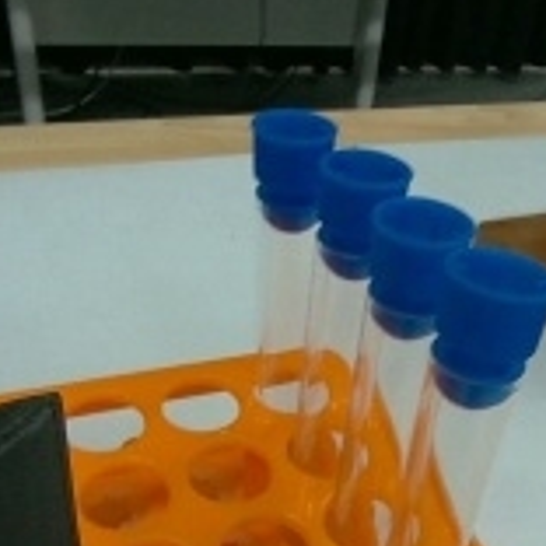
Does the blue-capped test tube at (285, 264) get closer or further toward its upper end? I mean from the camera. Closer
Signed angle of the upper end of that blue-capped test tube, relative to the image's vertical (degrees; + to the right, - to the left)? 2
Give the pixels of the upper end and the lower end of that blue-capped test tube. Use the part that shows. (292, 109) and (279, 411)
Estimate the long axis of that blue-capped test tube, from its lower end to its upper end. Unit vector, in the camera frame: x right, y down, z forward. x=0.03, y=-0.81, z=-0.59
